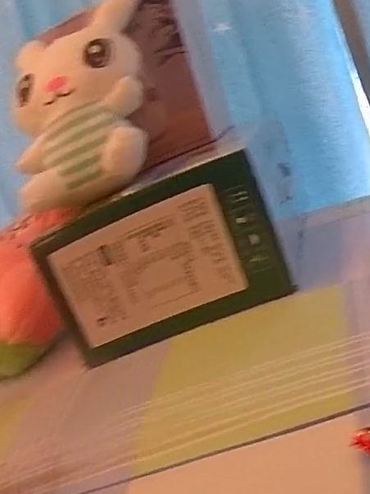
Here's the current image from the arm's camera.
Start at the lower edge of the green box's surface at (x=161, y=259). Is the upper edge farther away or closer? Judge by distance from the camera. Closer.
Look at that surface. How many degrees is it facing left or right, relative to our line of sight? 15° left.
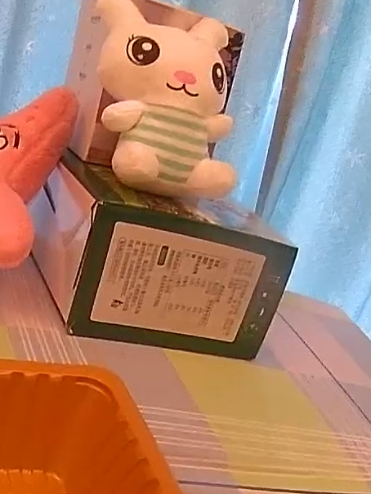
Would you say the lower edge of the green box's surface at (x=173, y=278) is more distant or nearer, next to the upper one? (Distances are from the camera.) More distant.
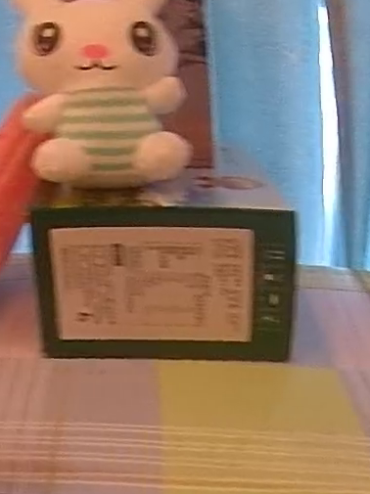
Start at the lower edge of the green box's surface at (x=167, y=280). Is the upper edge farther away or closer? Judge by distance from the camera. Closer.
